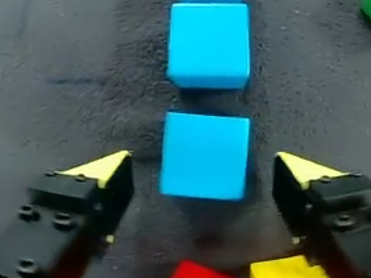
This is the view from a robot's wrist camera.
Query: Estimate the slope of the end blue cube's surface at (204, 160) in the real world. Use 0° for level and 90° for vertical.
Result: 1°
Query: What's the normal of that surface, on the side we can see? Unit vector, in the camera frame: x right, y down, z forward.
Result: x=-0.11, y=0.00, z=-0.99
